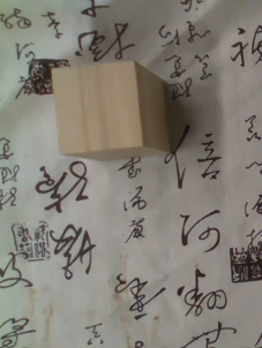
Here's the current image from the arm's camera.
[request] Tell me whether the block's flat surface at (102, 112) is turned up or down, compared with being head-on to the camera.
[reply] Up.
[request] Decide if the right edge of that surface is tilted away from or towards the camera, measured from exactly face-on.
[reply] Towards the camera.
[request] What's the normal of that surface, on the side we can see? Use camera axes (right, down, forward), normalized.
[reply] (-0.39, -0.07, -0.92)
